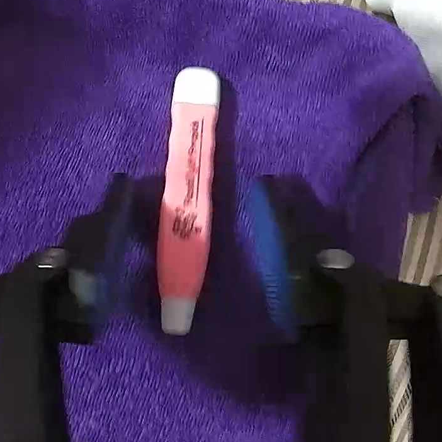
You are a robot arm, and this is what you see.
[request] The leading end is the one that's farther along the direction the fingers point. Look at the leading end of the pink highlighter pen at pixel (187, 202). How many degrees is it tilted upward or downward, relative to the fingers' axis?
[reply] 49 deg up
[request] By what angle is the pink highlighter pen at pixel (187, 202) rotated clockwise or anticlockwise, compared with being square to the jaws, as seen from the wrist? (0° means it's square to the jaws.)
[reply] 5 deg clockwise
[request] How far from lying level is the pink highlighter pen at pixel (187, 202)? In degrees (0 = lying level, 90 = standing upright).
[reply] 1 deg
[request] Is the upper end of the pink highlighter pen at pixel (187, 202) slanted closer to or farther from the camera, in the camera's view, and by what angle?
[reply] 10 deg farther
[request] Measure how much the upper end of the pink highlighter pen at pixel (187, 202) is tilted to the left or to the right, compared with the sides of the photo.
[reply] 4 deg right
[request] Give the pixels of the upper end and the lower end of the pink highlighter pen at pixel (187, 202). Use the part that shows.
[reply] (197, 67) and (177, 335)
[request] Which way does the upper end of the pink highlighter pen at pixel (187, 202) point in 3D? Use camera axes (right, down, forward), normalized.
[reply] [0.05, -0.99, 0.11]
